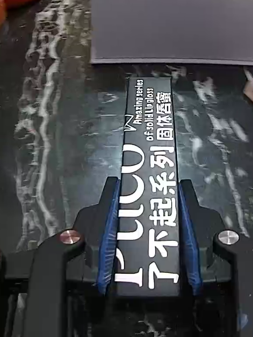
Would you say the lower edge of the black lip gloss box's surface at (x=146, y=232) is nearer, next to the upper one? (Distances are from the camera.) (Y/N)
Y
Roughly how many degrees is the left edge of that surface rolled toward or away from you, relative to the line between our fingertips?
0 deg.
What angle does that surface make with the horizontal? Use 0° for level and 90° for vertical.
4 deg.
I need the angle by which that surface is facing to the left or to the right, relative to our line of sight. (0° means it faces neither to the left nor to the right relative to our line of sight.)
0 deg.
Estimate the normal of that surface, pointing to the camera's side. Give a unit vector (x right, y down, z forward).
[-0.05, -0.45, -0.89]
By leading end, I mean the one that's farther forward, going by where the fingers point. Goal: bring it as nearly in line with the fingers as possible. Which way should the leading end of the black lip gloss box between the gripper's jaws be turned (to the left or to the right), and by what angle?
Turn it left by 1 deg.
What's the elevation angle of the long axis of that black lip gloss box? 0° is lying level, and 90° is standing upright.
1 deg.
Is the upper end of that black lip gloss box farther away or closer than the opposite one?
Farther away.
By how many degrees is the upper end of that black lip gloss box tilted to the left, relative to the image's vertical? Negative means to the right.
-1
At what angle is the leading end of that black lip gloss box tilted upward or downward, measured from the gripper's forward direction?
Up by 36 deg.
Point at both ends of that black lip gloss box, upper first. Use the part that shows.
(x=149, y=77) and (x=145, y=297)
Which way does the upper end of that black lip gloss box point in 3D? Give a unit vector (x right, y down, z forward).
[0.06, -0.88, 0.46]
